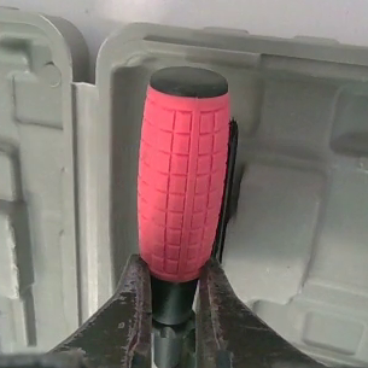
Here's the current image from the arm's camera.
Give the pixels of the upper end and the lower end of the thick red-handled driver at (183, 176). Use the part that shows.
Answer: (192, 68) and (173, 281)
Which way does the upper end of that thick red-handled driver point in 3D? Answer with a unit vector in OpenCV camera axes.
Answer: (0.08, -0.91, -0.41)
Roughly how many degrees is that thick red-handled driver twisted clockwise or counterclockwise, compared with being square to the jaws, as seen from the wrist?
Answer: clockwise by 5 deg
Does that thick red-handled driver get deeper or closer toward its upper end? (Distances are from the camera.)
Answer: closer
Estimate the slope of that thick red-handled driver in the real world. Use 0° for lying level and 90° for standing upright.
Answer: 6 deg
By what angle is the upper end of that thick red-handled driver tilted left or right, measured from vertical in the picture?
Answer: right by 5 deg
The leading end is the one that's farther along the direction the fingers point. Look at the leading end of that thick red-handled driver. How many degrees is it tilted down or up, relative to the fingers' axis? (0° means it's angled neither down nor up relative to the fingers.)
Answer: up by 67 deg
